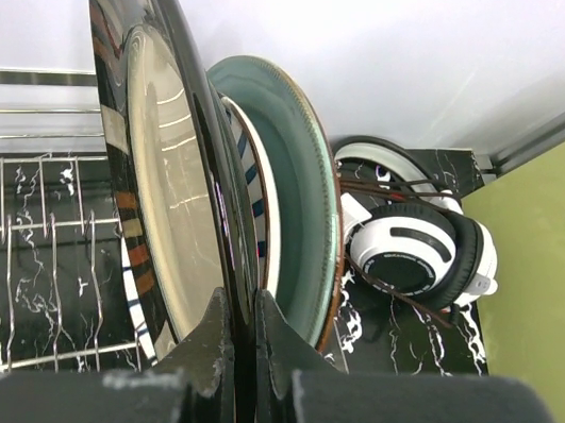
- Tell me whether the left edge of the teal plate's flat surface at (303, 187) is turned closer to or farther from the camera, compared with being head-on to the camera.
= Farther.
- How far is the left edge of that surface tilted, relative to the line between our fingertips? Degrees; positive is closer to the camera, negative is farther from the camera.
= -49
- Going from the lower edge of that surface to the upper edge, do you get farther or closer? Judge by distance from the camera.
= Farther.
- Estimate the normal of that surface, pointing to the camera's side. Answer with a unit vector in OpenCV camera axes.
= [-0.71, -0.08, -0.70]
